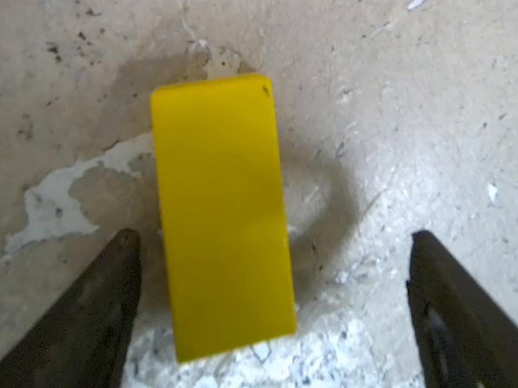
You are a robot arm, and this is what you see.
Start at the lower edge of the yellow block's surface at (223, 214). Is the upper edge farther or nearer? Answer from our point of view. Nearer.
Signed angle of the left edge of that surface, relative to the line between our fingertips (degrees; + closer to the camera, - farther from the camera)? 9
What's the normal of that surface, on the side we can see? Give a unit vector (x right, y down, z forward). [0.13, 0.29, -0.95]
